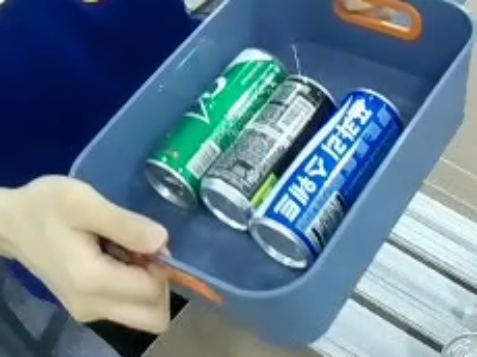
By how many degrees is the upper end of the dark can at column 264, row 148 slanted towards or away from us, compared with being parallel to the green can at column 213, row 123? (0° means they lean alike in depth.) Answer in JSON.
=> {"direction": "away", "degrees": 4}
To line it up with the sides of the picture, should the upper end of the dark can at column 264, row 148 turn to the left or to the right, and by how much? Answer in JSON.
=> {"turn": "left", "degrees": 40}
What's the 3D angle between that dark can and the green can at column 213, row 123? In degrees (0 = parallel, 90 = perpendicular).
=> 4°.
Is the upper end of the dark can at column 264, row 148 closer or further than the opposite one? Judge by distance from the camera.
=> Further.
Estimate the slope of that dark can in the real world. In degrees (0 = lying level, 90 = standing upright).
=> 0°.
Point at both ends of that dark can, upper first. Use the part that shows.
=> column 318, row 84 and column 211, row 213
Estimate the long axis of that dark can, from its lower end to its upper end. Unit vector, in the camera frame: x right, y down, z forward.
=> (0.59, -0.71, 0.38)
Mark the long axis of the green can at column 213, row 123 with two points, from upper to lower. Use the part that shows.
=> column 271, row 54 and column 157, row 192
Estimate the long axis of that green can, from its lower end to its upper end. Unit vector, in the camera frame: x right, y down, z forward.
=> (0.58, -0.75, 0.32)
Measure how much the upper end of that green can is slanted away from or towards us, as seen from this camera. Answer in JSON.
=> {"direction": "away", "degrees": 21}
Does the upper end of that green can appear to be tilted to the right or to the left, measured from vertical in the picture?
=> Right.
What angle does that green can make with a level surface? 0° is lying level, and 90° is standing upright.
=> 4°.
